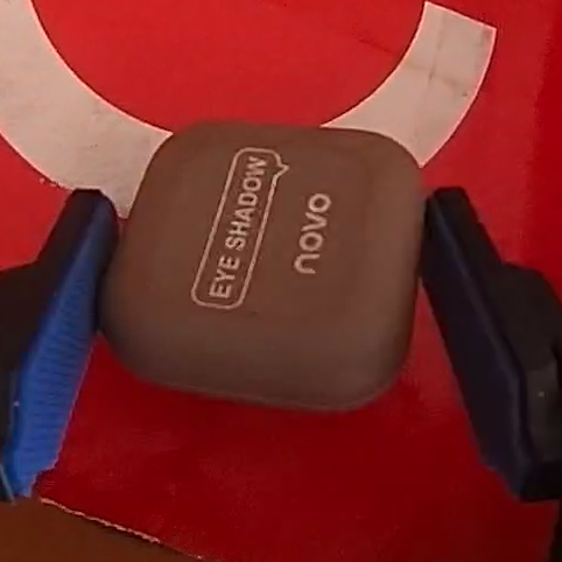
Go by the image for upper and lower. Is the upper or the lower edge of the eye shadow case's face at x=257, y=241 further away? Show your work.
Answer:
Normal (right, down, forward): [-0.06, -0.39, -0.92]
Result: The upper edge
